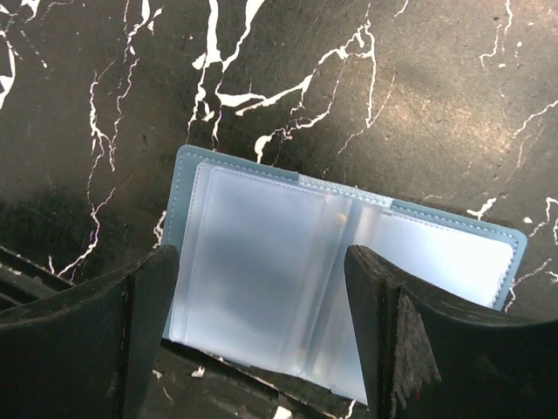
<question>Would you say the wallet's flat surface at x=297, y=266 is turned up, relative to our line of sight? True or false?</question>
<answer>false</answer>
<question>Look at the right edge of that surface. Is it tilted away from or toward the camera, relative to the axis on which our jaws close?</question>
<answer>toward</answer>
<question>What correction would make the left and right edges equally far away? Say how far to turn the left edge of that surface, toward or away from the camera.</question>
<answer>turn it toward the camera by 6°</answer>
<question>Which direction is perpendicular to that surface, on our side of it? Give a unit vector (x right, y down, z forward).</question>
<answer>(-0.15, 0.21, -0.97)</answer>
